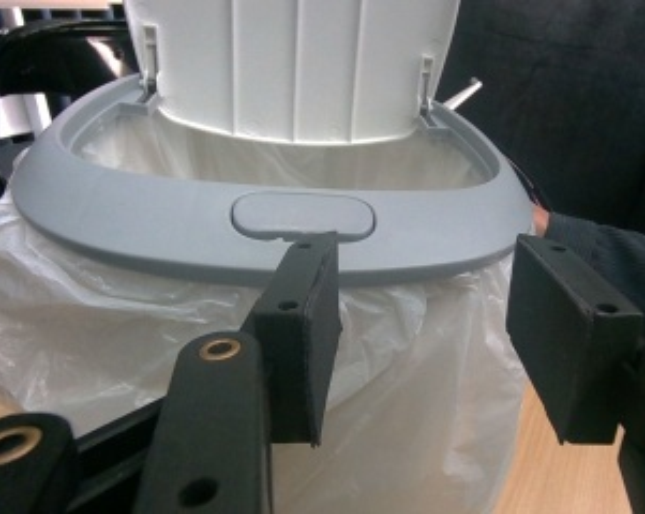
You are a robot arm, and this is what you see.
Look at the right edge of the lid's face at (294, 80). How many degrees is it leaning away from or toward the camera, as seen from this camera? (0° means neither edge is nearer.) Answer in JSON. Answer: {"direction": "away", "degrees": 1}
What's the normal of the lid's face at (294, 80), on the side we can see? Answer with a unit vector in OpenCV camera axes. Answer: (0.07, 0.41, -0.91)
